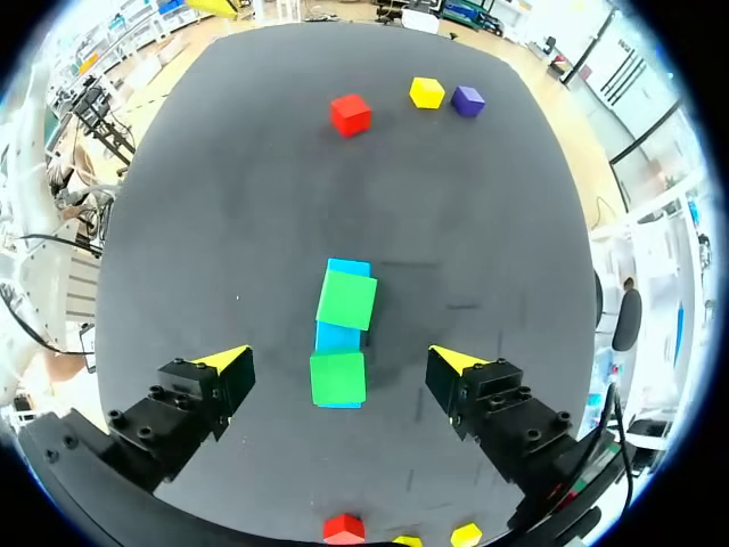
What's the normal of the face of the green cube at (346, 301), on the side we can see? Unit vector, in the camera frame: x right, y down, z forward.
(0.12, -0.15, -0.98)
